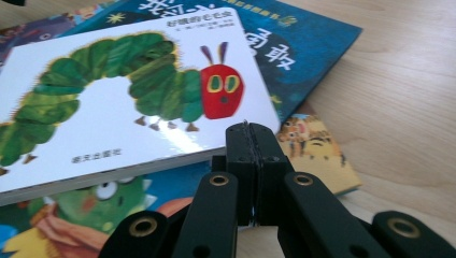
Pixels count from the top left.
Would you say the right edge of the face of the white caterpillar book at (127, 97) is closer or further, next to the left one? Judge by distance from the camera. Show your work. Normal (right, down, forward): x=-0.07, y=-0.53, z=-0.84
Result: closer
